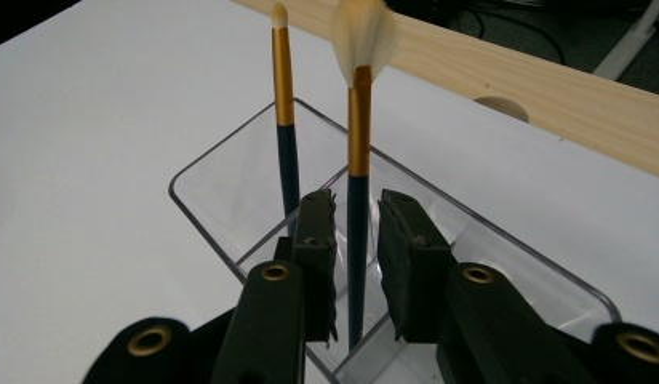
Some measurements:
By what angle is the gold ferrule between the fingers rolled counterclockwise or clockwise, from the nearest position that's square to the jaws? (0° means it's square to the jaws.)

0 degrees

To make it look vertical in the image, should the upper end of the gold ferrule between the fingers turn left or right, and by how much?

turn it 3 degrees left

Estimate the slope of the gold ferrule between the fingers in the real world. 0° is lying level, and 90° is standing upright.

56 degrees

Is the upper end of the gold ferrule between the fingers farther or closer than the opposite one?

closer

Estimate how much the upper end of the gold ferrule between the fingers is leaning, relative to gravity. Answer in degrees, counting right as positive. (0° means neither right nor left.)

10

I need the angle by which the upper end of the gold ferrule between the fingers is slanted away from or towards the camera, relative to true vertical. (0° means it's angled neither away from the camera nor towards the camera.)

33 degrees away from the camera

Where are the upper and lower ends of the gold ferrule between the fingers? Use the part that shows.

[363, 66] and [357, 175]

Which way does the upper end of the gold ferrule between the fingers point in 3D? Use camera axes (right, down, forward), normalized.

(0.01, -0.92, -0.39)

